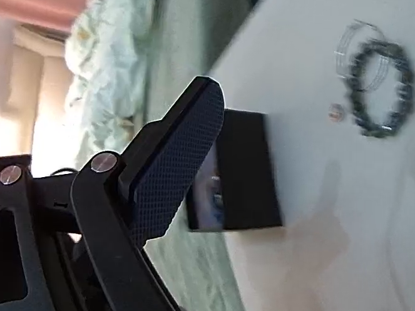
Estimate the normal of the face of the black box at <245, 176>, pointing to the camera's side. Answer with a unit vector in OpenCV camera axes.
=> [0.36, -0.22, -0.91]
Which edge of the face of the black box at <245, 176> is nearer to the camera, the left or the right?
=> The left edge
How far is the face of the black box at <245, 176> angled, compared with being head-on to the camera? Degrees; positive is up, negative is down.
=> 12
